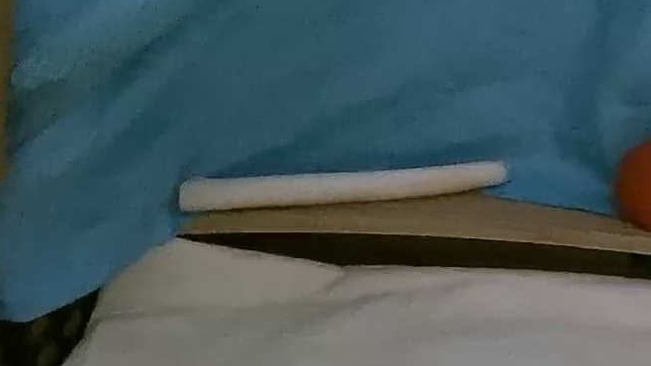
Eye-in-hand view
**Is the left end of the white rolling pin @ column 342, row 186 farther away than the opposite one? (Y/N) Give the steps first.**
Ends: left column 179, row 204; right column 506, row 180
Axis, right to left (right, down, forward): x=-0.95, y=0.05, z=-0.30
Result: N

